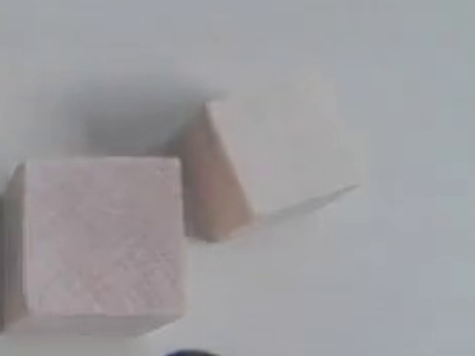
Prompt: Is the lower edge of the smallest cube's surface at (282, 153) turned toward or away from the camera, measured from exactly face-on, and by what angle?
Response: 17° toward

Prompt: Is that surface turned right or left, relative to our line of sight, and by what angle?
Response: 21° right

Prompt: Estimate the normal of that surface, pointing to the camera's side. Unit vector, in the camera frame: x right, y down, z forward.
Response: (0.32, -0.26, -0.91)

